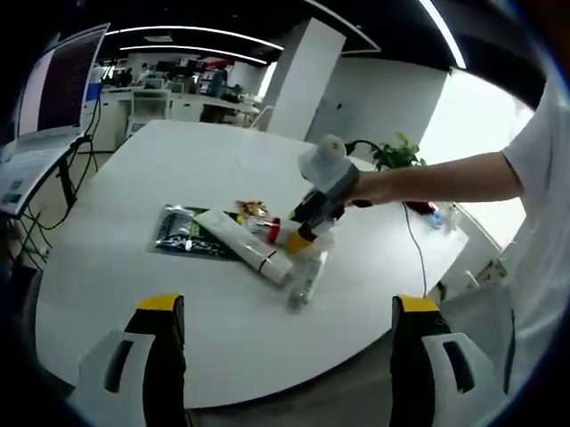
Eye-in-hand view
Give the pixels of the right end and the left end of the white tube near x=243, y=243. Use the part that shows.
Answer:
x=287, y=275 and x=201, y=208
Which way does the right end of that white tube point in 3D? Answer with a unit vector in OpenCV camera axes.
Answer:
x=0.80, y=0.48, z=-0.37
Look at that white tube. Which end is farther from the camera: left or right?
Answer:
The left end
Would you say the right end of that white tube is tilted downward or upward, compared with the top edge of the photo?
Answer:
Downward
